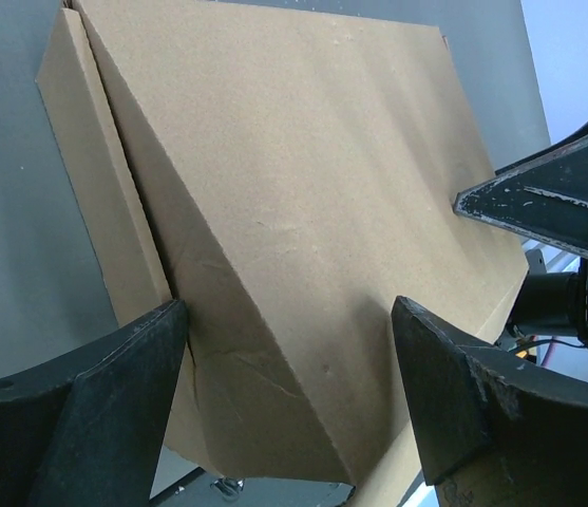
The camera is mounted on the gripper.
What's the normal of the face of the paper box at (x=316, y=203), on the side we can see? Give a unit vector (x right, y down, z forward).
[0.61, -0.35, -0.72]
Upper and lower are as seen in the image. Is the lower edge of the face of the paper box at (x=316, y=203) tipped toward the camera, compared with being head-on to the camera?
Yep.
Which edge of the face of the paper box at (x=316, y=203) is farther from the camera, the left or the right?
Right.
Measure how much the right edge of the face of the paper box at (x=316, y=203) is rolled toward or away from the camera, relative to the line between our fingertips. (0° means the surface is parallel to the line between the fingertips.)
Away by 37 degrees.
